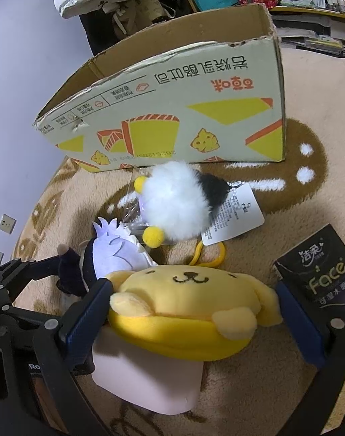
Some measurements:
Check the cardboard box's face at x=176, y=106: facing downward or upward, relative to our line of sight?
Down
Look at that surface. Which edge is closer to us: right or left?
Right
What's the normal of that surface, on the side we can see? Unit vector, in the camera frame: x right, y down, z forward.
(-0.21, 0.93, -0.30)
